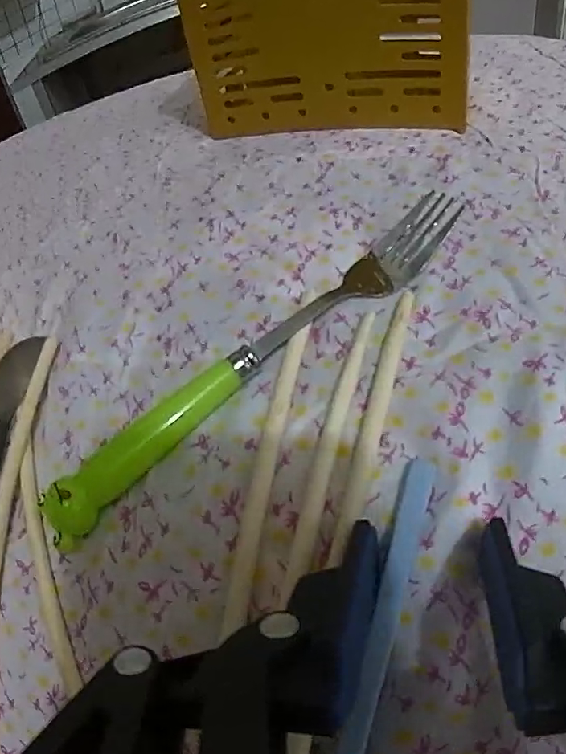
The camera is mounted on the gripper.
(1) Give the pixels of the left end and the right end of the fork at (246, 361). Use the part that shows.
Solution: (45, 532) and (468, 211)
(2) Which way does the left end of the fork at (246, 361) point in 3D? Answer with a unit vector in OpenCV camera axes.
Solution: [-0.77, 0.59, -0.25]
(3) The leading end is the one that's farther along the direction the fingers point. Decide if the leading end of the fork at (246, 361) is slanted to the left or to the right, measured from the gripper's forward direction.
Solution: Right
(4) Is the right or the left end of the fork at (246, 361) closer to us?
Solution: Left
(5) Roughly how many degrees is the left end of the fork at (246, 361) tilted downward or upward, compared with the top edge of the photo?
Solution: 37 degrees down
